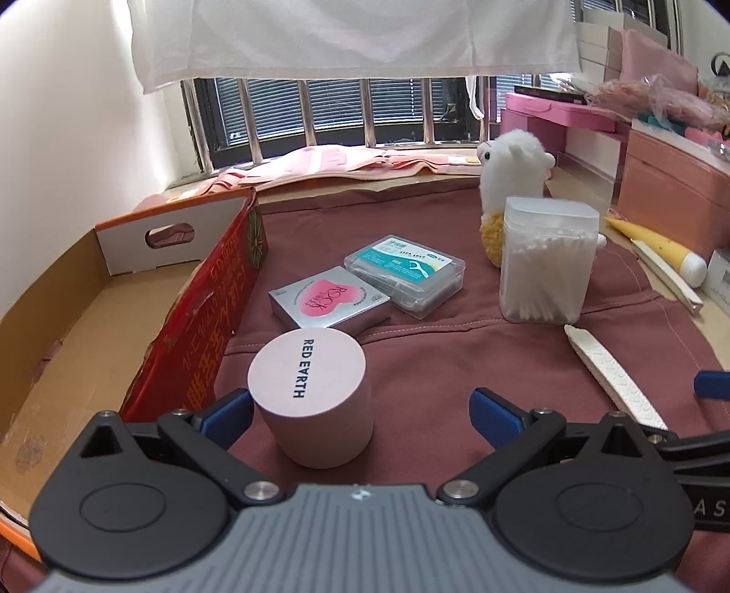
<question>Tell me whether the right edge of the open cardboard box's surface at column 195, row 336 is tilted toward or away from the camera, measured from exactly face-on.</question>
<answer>away from the camera</answer>
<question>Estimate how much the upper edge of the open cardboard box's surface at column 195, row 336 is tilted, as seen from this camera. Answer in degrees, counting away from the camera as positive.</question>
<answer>1</answer>
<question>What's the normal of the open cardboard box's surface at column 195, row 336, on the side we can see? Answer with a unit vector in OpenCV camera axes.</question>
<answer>[1.00, -0.03, 0.02]</answer>
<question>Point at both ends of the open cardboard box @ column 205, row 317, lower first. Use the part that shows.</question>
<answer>column 151, row 435 and column 271, row 204</answer>
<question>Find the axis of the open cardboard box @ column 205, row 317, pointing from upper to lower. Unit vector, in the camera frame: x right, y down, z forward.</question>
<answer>[0.03, 0.56, -0.83]</answer>
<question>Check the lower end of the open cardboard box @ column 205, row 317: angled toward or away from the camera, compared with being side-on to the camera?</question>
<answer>toward the camera</answer>
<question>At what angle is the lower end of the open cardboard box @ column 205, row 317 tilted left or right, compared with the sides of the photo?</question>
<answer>left by 28 deg</answer>
